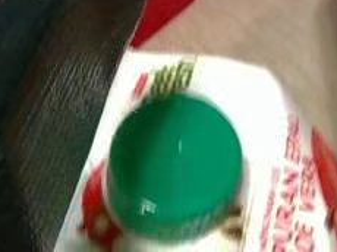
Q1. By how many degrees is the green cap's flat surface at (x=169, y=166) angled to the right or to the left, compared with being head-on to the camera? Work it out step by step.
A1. Normal (right, down, forward): x=0.03, y=-0.41, z=-0.91
Result: Right by 2 degrees.

